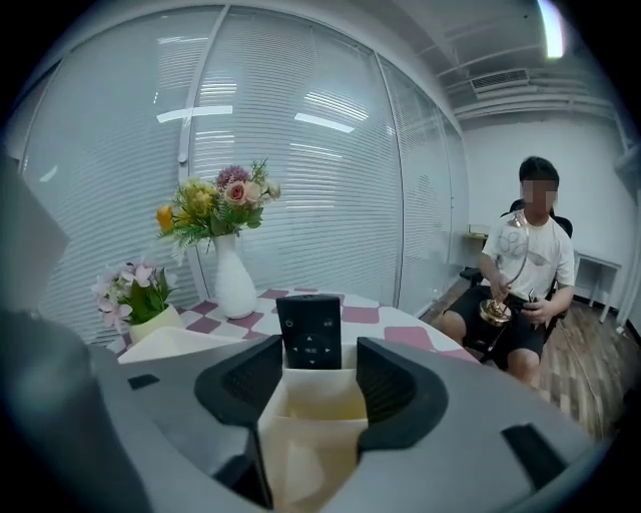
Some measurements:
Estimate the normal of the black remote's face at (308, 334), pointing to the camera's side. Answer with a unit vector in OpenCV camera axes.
(-0.11, -0.02, -0.99)
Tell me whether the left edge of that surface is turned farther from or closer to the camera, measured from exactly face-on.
farther from the camera
